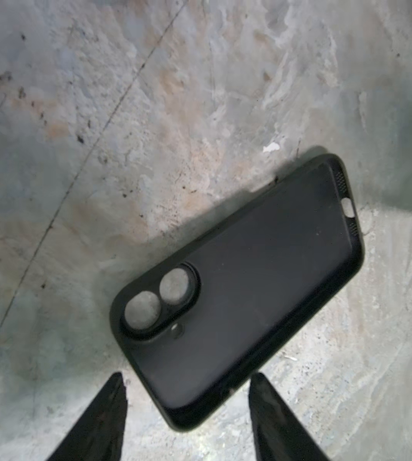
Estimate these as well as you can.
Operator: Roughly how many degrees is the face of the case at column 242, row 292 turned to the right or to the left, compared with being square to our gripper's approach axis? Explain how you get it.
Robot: Normal (right, down, forward): [0.49, 0.05, -0.87]
Fingers: [-0.08, -0.43, 0.90]
Result: Right by 26°
